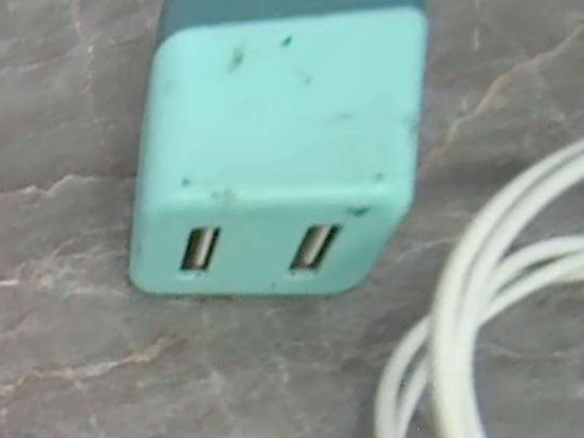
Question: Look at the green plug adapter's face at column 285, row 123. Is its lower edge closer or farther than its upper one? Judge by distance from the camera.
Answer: closer

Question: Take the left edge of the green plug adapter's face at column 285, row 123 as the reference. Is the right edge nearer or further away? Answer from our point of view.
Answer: further away

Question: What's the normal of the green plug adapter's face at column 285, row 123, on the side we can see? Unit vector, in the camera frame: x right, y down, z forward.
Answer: x=0.21, y=-0.56, z=-0.80

